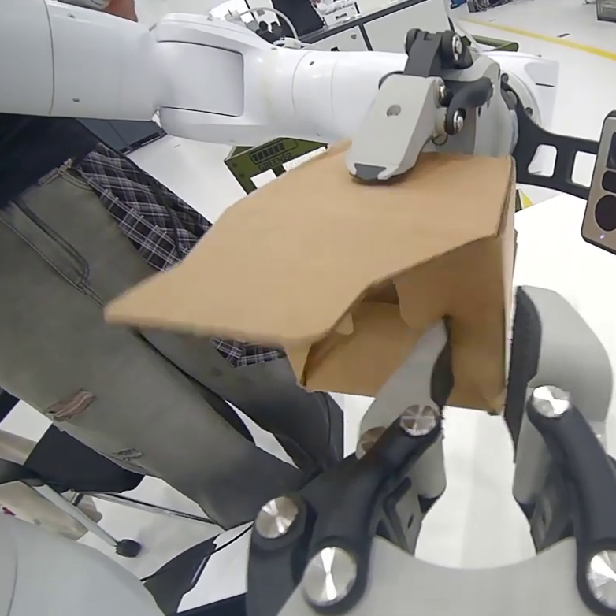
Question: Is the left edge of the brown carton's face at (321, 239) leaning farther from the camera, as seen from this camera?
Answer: Yes.

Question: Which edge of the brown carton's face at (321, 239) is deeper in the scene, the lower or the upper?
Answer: The upper edge.

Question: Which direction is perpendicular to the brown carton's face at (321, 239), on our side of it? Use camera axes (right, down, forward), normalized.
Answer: [-0.27, -0.75, -0.61]

